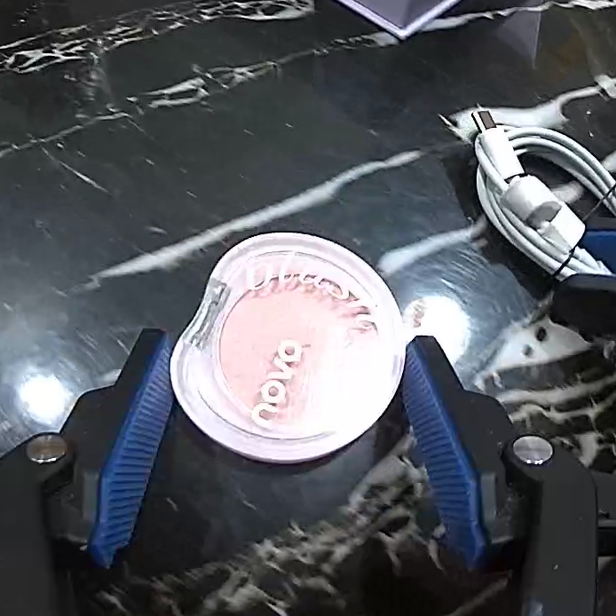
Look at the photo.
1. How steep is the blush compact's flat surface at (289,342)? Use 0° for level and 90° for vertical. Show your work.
Normal (right, down, forward): (0.13, -0.28, -0.95)
Up: (0.12, -0.37, -0.92)
Result: 5°
